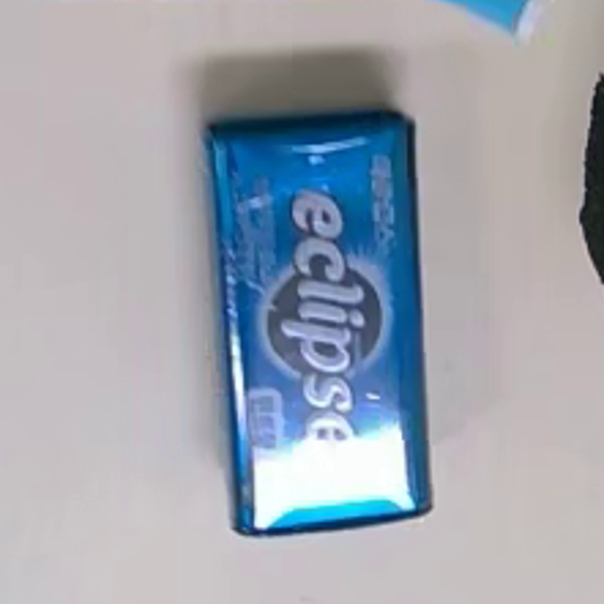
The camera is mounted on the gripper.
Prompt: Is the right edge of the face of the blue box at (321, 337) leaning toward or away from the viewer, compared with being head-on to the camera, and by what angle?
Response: away by 8 deg

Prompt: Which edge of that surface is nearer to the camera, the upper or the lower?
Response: upper

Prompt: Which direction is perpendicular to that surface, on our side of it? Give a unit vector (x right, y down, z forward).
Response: [0.11, 0.29, -0.95]

